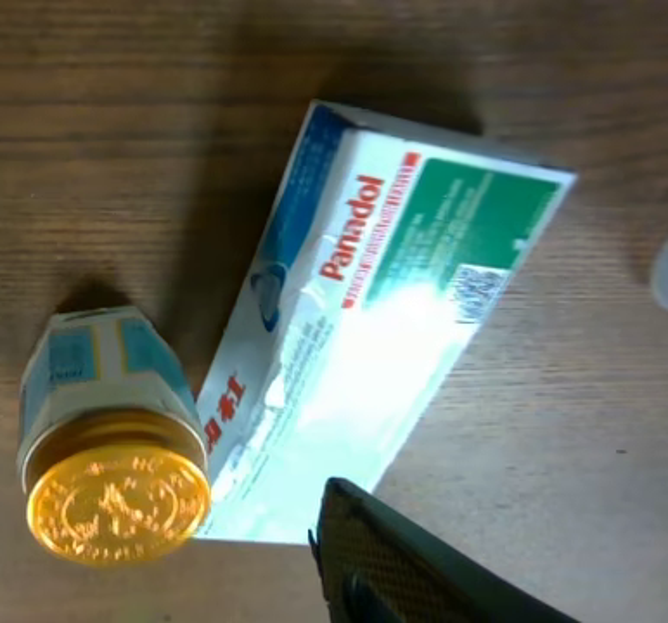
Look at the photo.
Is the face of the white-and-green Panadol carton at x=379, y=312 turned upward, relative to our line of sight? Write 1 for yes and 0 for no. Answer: 0
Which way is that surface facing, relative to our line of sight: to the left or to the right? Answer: right
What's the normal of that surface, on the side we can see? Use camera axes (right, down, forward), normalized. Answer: (0.40, 0.53, -0.75)
